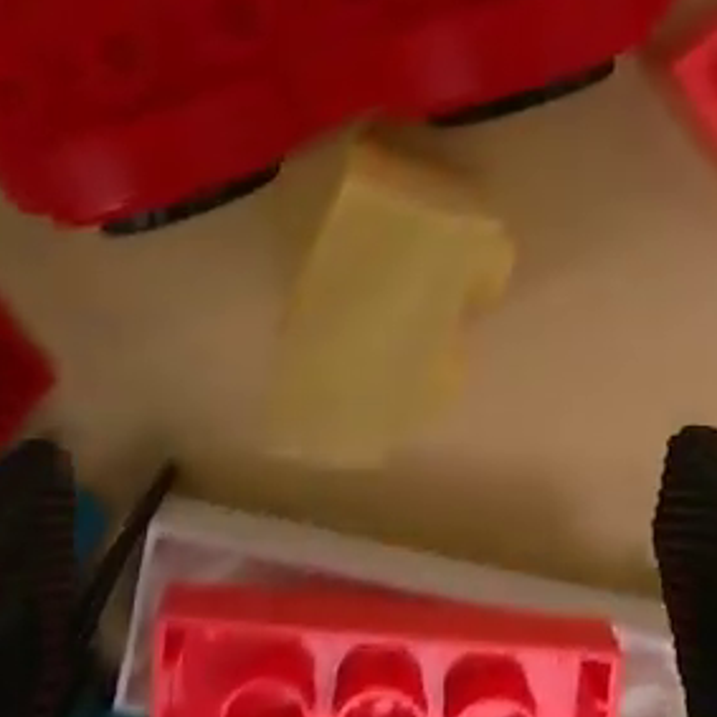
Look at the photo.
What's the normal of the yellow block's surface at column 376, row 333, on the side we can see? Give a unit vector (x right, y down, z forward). x=-0.03, y=0.45, z=-0.89
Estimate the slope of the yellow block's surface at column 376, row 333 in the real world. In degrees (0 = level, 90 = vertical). 7°
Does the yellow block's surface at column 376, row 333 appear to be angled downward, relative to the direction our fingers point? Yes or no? no
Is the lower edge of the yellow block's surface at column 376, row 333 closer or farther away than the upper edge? farther away
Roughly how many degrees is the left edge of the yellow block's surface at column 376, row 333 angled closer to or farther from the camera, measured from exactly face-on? farther by 1°
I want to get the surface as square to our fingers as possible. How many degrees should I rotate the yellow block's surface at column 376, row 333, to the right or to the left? turn it right by 1°
